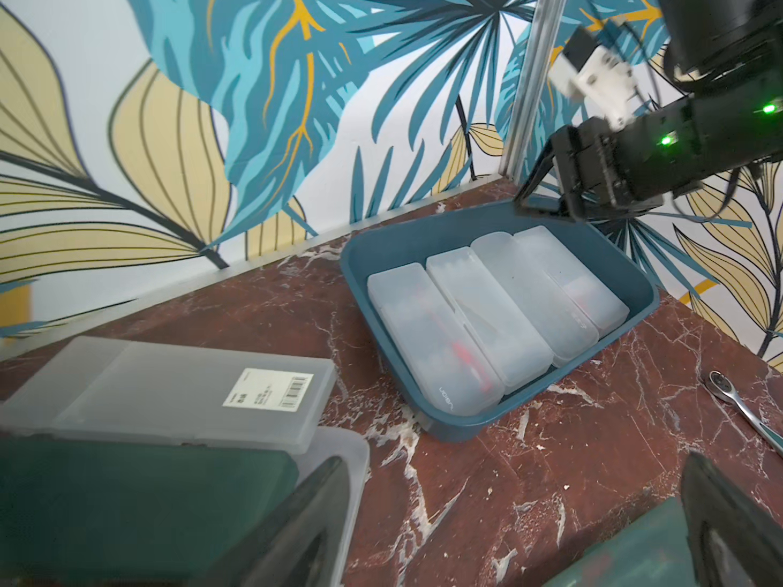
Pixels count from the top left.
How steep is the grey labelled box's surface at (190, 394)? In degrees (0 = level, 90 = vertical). 6°.
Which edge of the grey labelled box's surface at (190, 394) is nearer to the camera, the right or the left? Right.
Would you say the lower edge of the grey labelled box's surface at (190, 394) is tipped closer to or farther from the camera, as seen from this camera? Closer.
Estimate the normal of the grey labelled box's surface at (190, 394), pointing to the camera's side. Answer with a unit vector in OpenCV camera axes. x=-0.08, y=-0.69, z=-0.72
